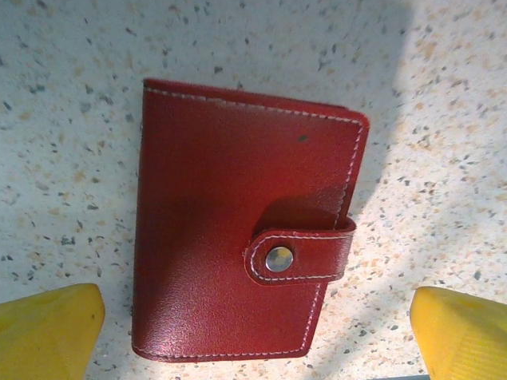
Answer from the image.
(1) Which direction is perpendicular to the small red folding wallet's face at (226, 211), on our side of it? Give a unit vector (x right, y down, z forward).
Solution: x=0.15, y=0.33, z=-0.93
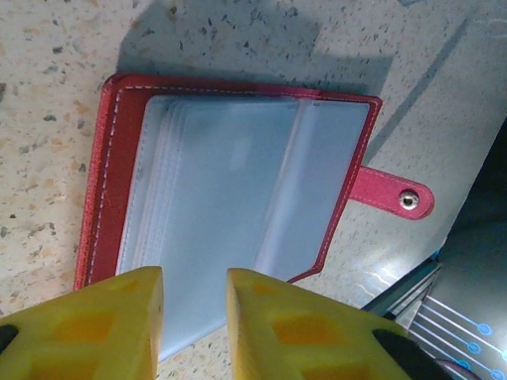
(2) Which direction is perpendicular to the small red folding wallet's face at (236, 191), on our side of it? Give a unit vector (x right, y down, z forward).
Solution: x=0.79, y=0.41, z=-0.47
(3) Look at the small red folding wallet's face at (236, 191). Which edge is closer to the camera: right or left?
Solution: The left edge
